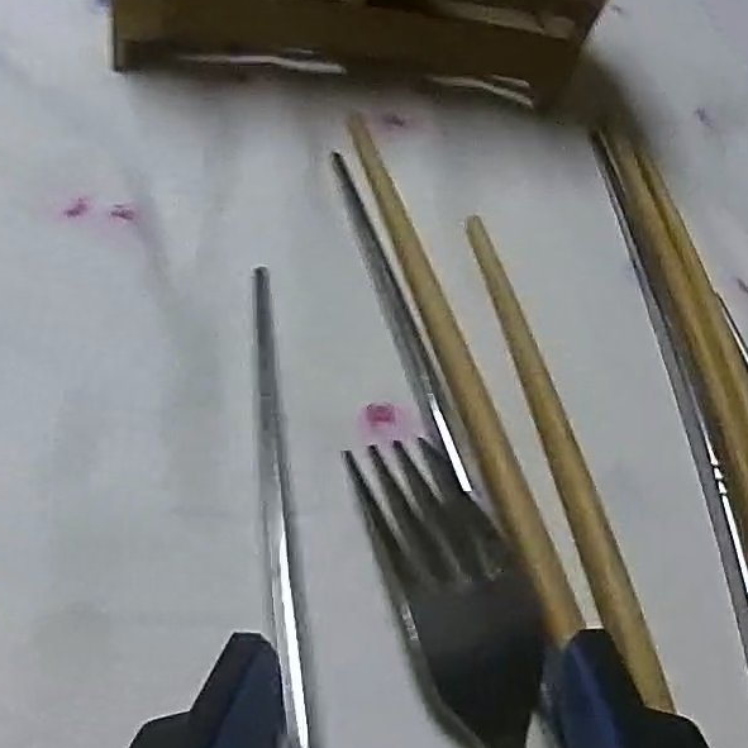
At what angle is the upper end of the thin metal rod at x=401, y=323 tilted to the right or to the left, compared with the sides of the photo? to the left by 22 deg
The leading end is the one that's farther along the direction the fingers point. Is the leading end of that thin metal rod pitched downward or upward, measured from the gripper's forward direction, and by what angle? upward by 51 deg
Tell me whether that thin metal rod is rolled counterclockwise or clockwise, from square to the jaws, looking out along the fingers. counterclockwise
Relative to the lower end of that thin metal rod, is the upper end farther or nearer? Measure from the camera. farther
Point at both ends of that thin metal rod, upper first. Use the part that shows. x=332, y=153 and x=470, y=494
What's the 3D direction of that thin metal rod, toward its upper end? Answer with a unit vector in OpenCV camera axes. [-0.30, -0.82, 0.48]
